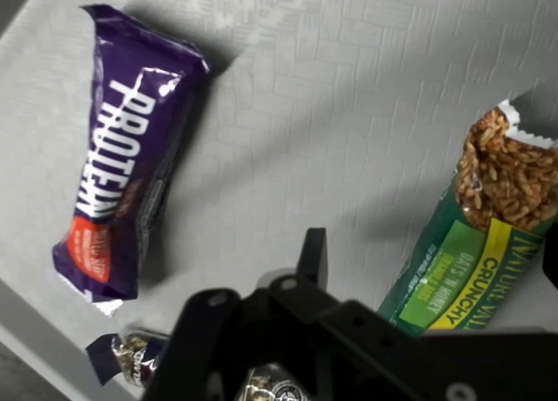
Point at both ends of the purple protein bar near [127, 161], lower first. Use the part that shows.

[93, 302] and [160, 24]

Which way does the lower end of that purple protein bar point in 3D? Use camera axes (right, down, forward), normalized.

x=-0.34, y=0.83, z=0.45

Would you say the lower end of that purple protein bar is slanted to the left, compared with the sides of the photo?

Yes

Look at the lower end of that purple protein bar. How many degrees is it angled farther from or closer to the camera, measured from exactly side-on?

30° farther

